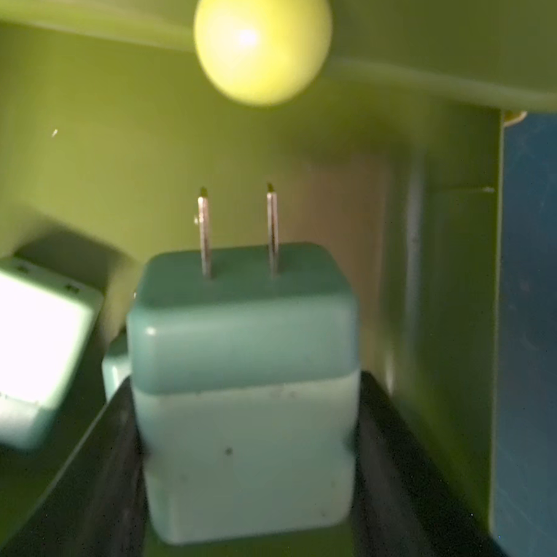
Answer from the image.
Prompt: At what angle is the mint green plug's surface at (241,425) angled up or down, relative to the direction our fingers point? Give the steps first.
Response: Normal (right, down, forward): x=0.17, y=0.35, z=-0.92
Fingers: x=-0.09, y=-0.63, z=0.77
Result: 19 degrees up.

